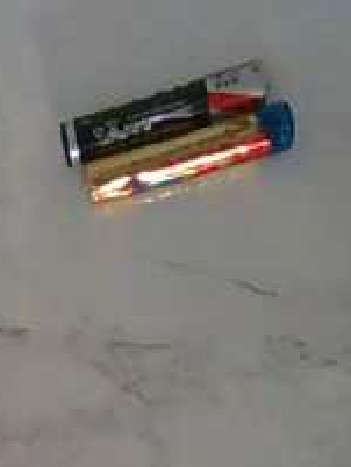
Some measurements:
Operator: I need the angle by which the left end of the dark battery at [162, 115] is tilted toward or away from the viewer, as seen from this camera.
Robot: 3 degrees toward
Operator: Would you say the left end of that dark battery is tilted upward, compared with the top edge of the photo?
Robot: No
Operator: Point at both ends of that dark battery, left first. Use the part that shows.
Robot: [65, 146] and [267, 81]
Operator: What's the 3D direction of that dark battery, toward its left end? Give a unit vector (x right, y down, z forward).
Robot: [-0.97, 0.22, -0.05]
